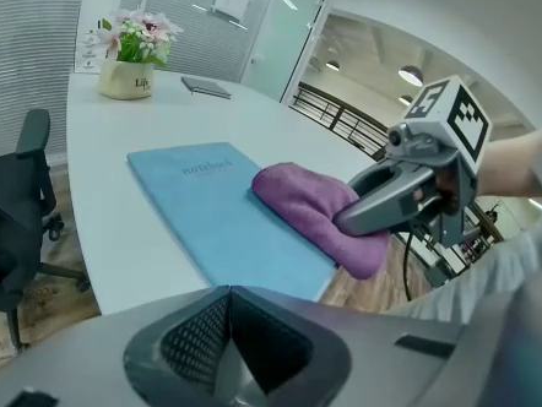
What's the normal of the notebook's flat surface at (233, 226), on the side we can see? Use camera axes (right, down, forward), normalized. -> (0.43, -0.69, -0.58)
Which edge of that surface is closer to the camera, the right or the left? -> left
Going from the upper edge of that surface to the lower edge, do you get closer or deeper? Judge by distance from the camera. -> closer
